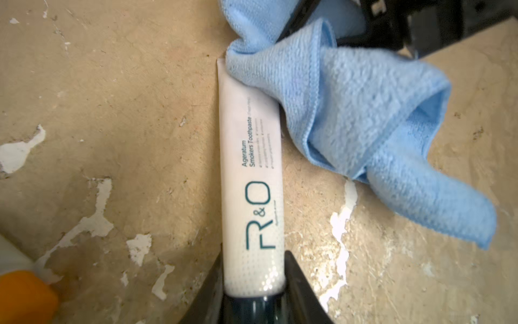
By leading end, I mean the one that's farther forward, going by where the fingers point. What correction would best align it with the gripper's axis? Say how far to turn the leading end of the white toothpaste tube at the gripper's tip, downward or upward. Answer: Turn it down by 32 deg
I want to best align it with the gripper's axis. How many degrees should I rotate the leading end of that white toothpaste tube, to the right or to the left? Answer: Turn it right by 6 deg
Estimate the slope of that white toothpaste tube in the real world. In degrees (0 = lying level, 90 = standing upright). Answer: 12 deg
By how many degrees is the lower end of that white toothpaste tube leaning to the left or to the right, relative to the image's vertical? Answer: Right by 4 deg
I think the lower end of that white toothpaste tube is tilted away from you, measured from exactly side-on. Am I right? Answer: No
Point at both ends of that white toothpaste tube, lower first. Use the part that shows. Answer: <259, 297> and <241, 57>
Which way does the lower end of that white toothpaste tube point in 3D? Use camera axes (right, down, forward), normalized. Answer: (0.10, 0.86, -0.50)
